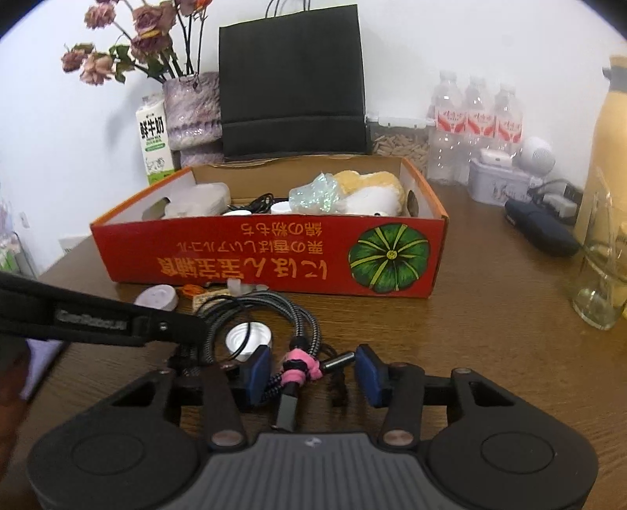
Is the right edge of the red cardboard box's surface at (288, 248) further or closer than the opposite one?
Closer
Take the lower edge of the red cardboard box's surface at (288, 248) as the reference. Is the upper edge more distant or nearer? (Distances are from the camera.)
Nearer
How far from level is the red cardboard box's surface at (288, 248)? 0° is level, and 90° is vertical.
87°
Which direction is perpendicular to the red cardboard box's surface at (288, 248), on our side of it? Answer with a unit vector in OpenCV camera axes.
x=-0.14, y=0.55, z=-0.83
